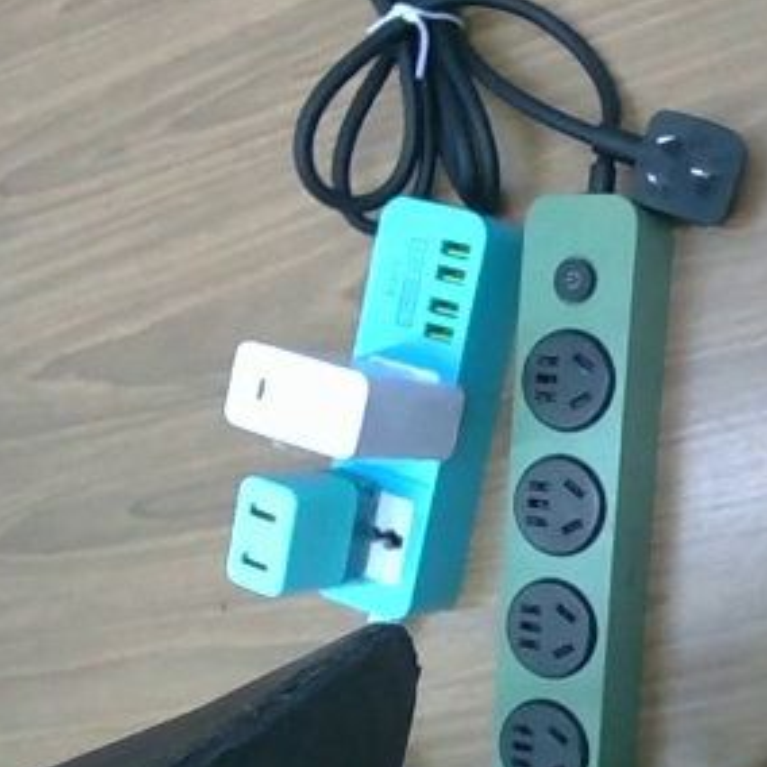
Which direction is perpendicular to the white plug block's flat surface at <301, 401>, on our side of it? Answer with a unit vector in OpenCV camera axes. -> x=-0.61, y=-0.05, z=-0.79
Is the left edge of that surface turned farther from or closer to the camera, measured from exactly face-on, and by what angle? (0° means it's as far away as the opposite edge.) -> farther by 42°
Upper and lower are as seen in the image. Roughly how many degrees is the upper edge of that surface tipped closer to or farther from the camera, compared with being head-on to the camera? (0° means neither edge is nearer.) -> farther by 3°
